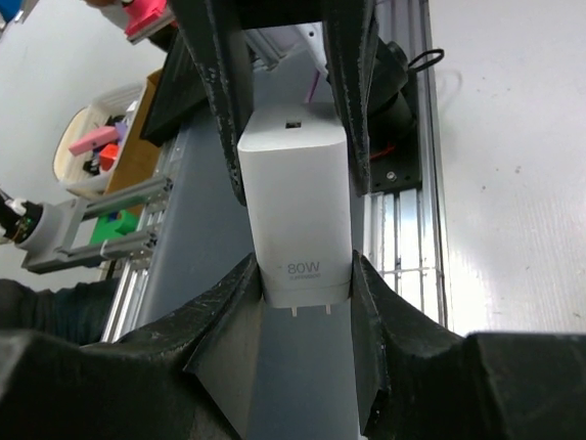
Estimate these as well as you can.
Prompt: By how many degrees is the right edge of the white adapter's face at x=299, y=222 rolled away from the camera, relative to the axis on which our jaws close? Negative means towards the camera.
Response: 3

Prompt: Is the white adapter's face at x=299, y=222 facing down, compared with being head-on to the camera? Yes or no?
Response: Yes.

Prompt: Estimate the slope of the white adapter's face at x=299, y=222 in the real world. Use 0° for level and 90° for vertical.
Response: 64 deg.

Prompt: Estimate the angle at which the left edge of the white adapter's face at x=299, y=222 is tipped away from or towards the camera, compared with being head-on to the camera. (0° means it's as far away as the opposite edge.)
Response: 0 deg.

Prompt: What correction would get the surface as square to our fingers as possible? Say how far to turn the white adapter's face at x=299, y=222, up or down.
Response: Turn it down by 23 deg.

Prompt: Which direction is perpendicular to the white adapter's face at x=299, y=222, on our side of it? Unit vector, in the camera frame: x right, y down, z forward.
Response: [-0.02, 0.47, -0.88]

